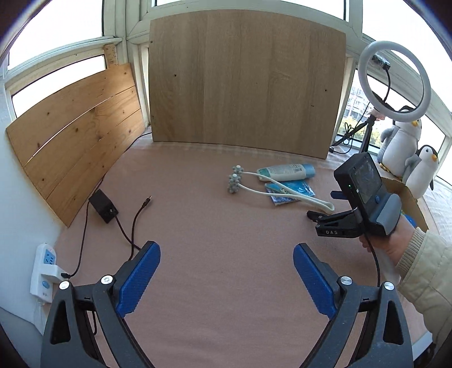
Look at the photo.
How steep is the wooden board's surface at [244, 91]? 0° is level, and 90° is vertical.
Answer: 79°
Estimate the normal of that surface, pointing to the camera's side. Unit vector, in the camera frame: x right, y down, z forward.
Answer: x=-0.14, y=0.53, z=-0.83
